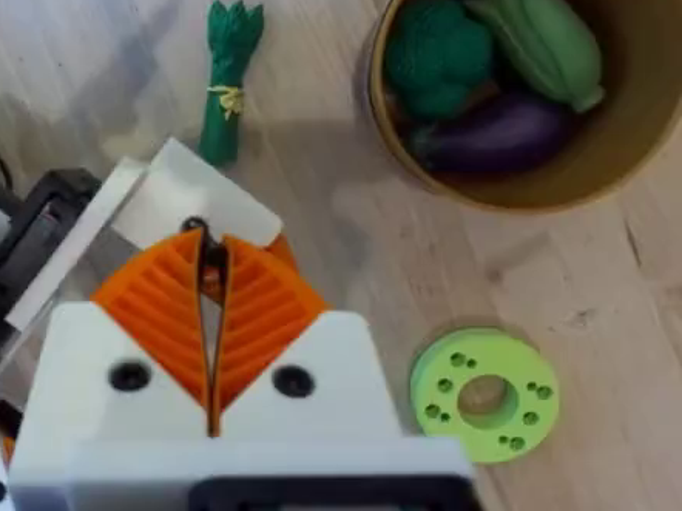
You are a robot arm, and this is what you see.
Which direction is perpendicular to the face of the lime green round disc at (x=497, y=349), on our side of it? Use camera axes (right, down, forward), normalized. x=0.12, y=0.21, z=-0.97
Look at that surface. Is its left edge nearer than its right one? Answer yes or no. Yes.
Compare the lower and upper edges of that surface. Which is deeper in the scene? The lower edge.
